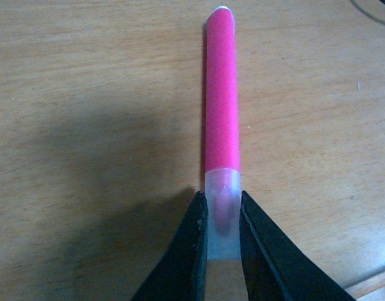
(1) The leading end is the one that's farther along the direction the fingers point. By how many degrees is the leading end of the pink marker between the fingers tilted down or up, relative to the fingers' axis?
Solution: 37° up
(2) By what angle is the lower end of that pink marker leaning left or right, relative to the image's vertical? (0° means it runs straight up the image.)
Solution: 1° right
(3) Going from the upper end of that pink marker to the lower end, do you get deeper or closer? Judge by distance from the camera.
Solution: closer
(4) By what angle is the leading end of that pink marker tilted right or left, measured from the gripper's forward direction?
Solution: 1° right
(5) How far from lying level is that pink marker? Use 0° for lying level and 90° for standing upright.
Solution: 0°
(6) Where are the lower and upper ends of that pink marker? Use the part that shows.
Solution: column 223, row 259 and column 220, row 6
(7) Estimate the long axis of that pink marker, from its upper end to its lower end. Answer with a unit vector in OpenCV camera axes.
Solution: x=-0.03, y=0.91, z=-0.41
